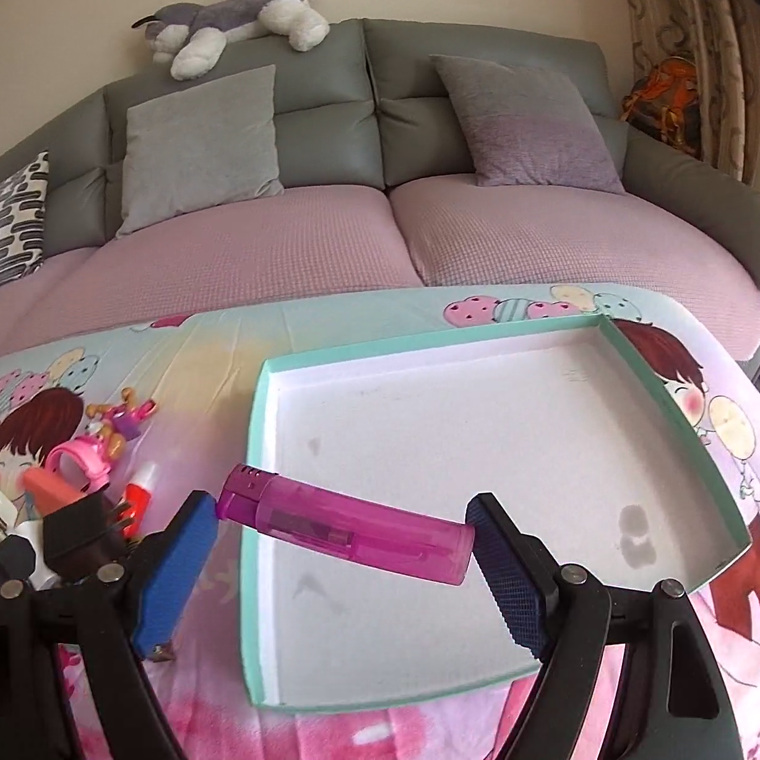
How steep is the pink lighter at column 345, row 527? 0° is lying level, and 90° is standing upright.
7 degrees

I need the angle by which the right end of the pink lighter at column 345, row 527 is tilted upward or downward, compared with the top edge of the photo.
16 degrees down

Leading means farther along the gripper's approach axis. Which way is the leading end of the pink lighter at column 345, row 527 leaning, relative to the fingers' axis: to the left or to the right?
left

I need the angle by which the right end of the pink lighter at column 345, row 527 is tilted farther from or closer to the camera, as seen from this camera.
8 degrees closer

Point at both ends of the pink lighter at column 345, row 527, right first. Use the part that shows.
column 469, row 559 and column 223, row 486

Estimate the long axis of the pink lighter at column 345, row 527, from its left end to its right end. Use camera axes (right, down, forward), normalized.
(0.97, 0.22, -0.13)

